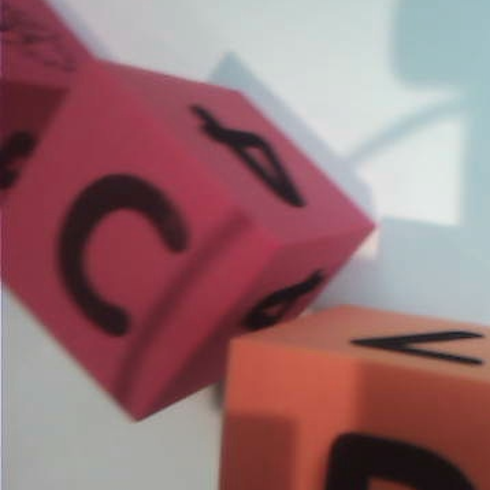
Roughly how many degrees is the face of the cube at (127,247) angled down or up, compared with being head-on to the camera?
8 degrees down
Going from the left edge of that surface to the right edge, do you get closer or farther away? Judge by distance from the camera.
closer
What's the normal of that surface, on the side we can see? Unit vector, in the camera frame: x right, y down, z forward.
[-0.52, 0.10, -0.85]
